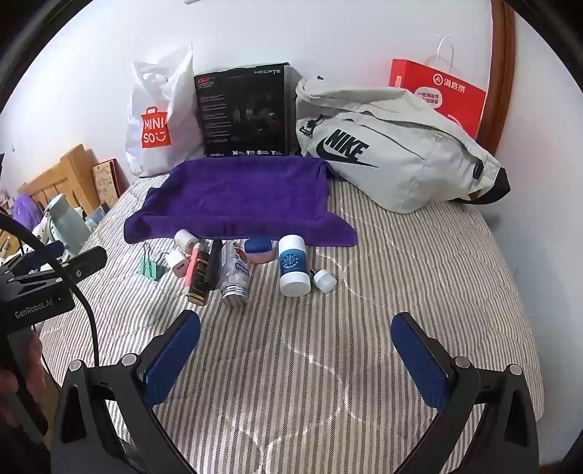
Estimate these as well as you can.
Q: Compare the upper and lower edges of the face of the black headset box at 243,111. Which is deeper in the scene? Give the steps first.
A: Normal (right, down, forward): x=-0.10, y=0.71, z=-0.70
Result: lower
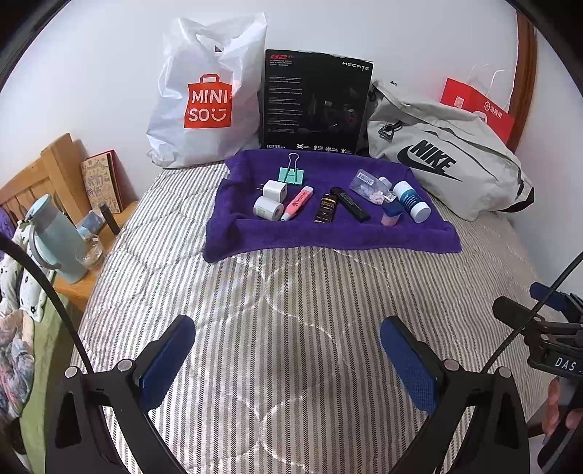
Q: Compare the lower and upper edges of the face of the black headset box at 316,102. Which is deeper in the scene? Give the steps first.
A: Normal (right, down, forward): x=0.03, y=0.72, z=-0.70
Result: lower
